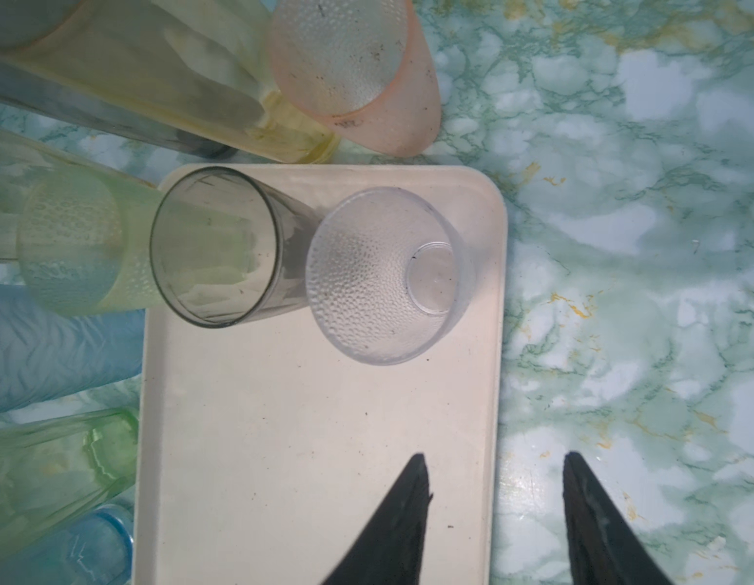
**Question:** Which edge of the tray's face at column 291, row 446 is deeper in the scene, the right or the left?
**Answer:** Left.

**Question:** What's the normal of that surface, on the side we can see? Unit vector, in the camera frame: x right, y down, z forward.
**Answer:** (-0.47, 0.02, -0.88)

